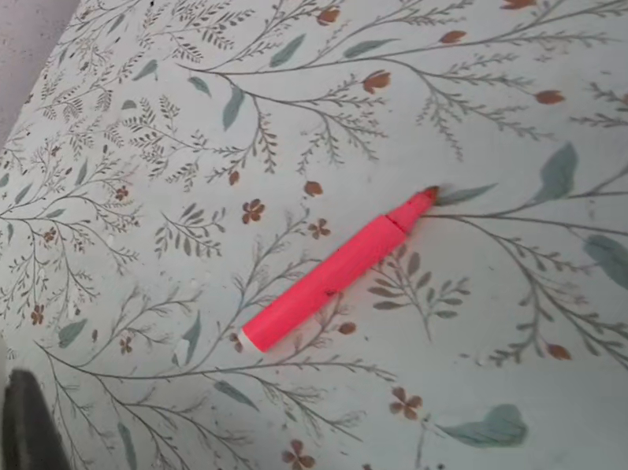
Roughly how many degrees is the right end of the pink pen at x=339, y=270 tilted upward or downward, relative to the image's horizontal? Upward by 39 degrees
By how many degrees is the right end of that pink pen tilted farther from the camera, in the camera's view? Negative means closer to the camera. -2
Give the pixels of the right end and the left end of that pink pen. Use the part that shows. x=439, y=190 and x=248, y=342
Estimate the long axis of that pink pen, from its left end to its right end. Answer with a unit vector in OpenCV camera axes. [0.73, -0.68, -0.03]
